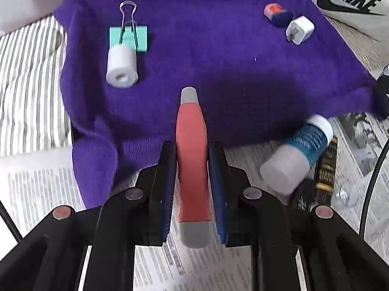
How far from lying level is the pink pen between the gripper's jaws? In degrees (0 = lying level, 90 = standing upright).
6 degrees
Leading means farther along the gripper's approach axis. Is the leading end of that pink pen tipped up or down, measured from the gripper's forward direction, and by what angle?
up by 47 degrees
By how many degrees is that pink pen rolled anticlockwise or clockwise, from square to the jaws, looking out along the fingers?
anticlockwise by 3 degrees
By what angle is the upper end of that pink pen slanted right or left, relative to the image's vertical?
left by 3 degrees
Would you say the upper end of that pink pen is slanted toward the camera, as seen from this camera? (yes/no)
no
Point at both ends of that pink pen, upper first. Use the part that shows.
189,86 and 196,248
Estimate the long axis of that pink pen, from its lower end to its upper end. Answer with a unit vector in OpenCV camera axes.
(-0.05, -0.97, 0.24)
